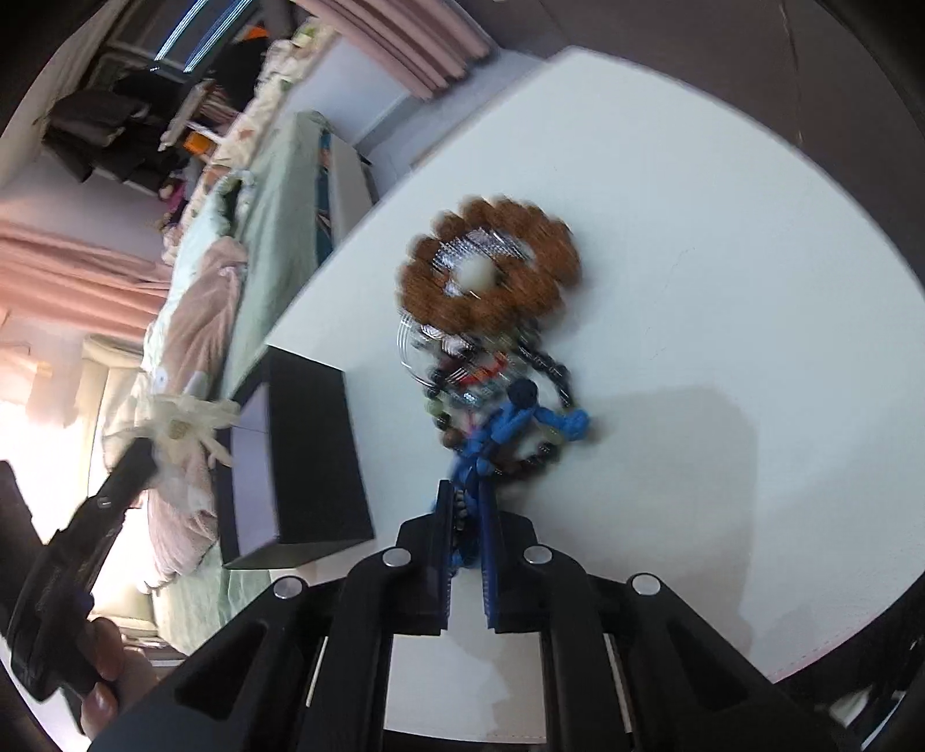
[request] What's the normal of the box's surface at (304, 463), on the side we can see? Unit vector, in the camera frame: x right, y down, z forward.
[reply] x=0.75, y=-0.52, z=-0.40
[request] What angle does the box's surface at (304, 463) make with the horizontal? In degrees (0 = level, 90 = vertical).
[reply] 89°.
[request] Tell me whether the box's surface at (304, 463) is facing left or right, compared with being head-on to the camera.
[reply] Right.
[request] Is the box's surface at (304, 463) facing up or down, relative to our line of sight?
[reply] Up.
